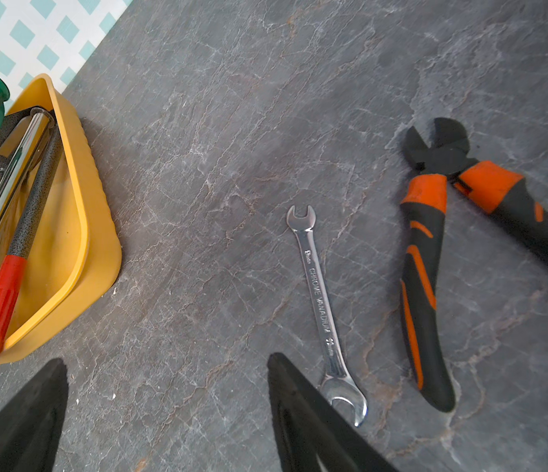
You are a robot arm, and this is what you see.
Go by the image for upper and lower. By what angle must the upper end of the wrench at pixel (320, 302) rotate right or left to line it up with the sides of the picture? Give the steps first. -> Ends: upper (297, 204); lower (349, 426)
Result: turn it right by 13 degrees
